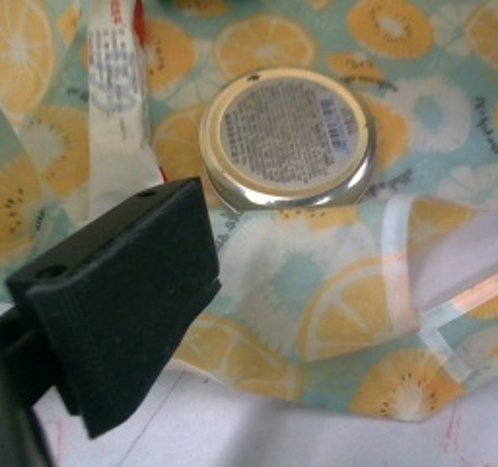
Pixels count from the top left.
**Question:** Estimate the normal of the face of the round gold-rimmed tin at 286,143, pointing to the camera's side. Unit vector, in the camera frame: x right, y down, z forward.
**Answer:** (-0.14, -0.39, -0.91)

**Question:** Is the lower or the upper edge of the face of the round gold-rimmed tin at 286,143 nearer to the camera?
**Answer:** lower

